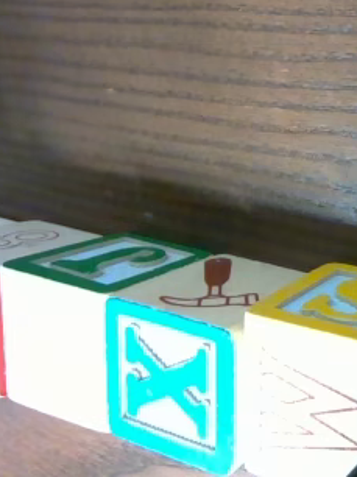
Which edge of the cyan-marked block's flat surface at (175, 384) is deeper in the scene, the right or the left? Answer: Left
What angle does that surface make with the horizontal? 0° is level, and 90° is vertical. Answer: 3°
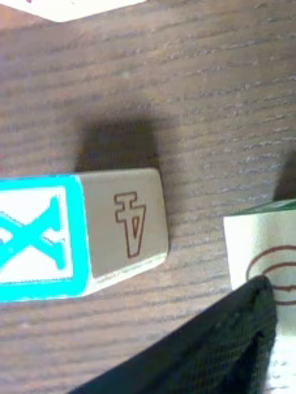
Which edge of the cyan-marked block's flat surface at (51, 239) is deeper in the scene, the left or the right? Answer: Left
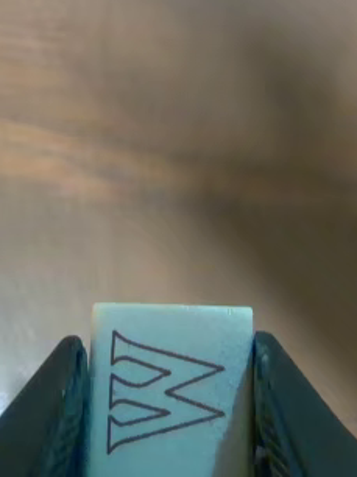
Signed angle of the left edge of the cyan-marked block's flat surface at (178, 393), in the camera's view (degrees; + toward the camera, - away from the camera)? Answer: 3
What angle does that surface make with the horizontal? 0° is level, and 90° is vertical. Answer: 9°
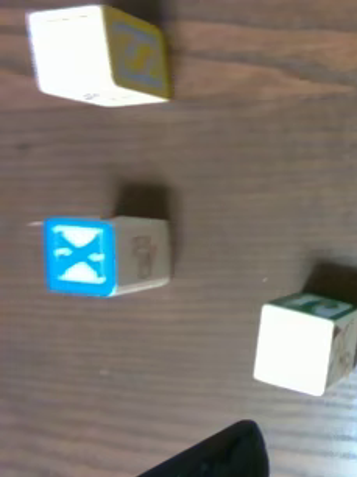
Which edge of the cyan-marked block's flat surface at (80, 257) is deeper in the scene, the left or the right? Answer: Left
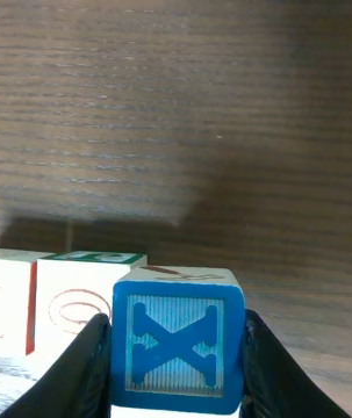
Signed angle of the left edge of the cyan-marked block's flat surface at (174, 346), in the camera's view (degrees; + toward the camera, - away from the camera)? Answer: -3
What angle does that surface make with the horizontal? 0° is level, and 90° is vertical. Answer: 5°
